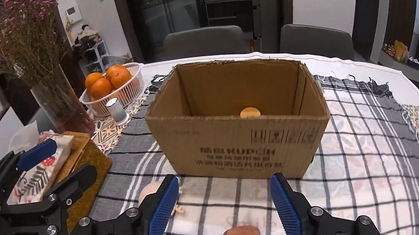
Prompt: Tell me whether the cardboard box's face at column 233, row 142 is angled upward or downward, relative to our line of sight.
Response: Down

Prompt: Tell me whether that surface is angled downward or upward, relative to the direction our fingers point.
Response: Down

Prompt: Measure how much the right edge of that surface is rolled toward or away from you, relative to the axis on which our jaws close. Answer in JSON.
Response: {"direction": "toward", "degrees": 7}

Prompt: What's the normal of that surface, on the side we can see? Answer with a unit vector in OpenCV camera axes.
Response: [-0.18, 0.69, -0.70]

